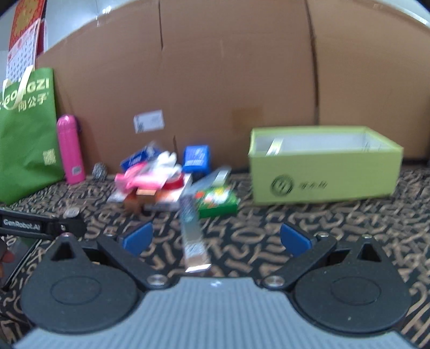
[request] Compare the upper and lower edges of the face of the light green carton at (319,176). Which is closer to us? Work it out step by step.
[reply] Normal (right, down, forward): (-0.20, 0.45, -0.87)
Result: the upper edge
